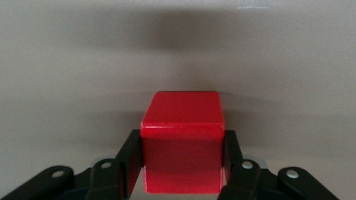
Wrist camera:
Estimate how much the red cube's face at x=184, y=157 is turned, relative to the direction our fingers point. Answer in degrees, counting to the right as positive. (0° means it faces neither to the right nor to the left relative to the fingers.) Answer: 0
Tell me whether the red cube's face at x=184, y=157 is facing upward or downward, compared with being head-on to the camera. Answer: down
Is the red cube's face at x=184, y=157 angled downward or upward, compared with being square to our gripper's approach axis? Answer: down
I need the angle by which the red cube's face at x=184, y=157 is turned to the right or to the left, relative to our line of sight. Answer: left by 4 degrees
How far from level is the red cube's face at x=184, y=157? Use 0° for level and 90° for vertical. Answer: 1 degree
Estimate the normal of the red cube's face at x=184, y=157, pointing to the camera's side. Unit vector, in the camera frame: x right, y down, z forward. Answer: [-0.08, 0.44, -0.90]
